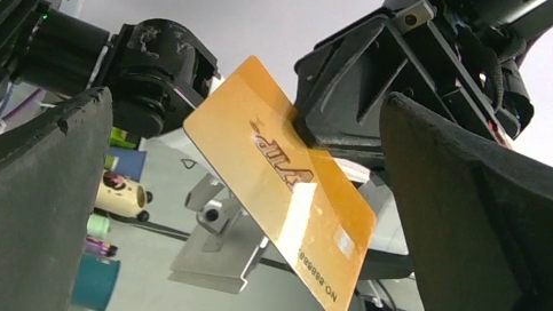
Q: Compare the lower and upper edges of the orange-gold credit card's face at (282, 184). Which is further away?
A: upper
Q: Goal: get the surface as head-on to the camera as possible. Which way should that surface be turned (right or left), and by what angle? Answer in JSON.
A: {"turn": "left", "degrees": 48}
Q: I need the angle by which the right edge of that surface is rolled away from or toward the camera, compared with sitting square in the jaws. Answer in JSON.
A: {"direction": "away", "degrees": 42}
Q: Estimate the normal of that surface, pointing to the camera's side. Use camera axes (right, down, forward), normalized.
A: [0.71, -0.30, -0.64]
